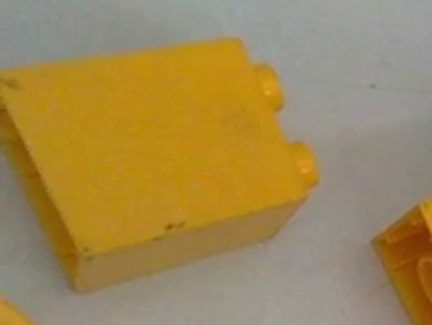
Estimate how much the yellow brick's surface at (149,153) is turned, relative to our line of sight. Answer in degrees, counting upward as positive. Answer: 18
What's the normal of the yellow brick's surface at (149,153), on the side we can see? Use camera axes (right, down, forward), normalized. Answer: [0.15, -0.31, -0.94]
